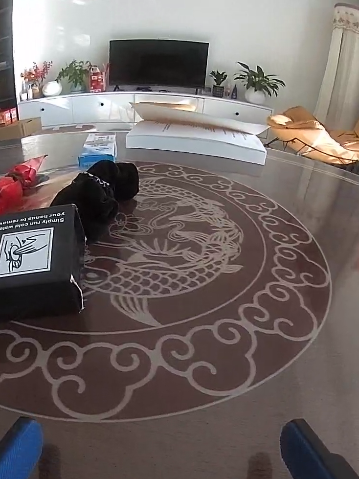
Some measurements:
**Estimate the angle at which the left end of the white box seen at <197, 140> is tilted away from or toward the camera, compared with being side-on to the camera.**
away from the camera by 2 degrees

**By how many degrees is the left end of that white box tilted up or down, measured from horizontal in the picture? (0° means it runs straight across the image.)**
up by 8 degrees

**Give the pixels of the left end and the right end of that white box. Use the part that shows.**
<125, 133> and <267, 153>

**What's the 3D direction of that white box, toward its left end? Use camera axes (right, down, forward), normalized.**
(-0.99, -0.15, 0.05)

